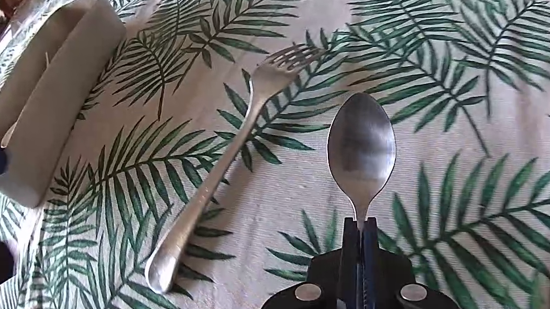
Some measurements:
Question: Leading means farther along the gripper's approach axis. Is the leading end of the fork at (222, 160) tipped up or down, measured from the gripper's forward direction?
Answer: up

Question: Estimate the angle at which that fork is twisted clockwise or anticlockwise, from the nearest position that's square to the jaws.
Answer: 30° clockwise

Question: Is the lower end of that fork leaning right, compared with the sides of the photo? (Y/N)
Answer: N

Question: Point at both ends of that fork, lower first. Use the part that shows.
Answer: (155, 291) and (304, 36)

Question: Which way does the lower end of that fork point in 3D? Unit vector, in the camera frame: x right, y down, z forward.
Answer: [-0.50, 0.85, -0.19]

